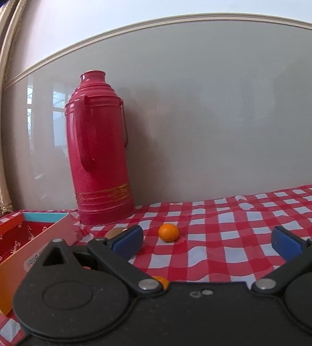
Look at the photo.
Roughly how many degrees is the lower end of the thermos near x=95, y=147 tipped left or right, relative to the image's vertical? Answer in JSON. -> {"direction": "right", "degrees": 5}
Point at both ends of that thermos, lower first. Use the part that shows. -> x=107, y=223 and x=95, y=70
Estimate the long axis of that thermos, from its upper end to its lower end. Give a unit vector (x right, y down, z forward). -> x=0.09, y=0.98, z=0.18
